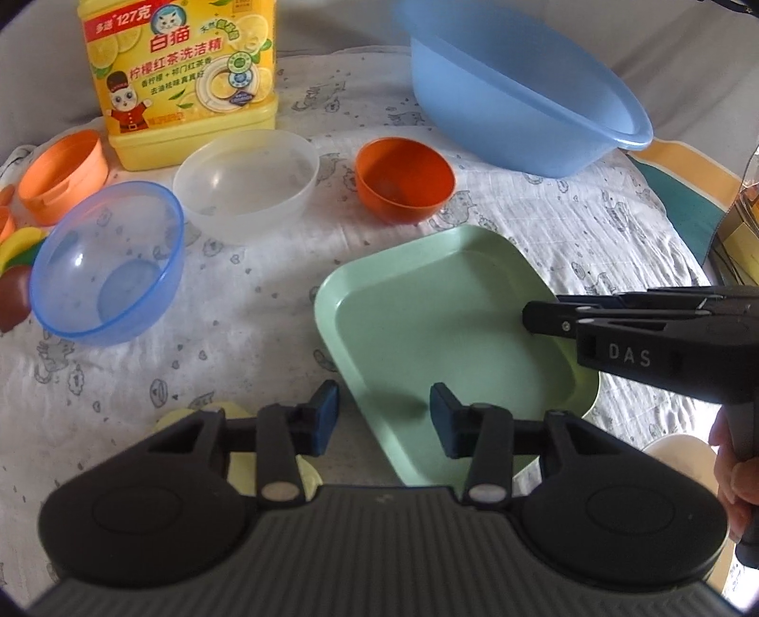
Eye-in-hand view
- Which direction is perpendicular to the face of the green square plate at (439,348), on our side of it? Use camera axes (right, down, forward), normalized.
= x=0.12, y=-0.48, z=-0.87
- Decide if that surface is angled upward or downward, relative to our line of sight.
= Up.
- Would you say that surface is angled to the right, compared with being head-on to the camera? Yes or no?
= Yes.
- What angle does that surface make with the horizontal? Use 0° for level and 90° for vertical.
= 1°.
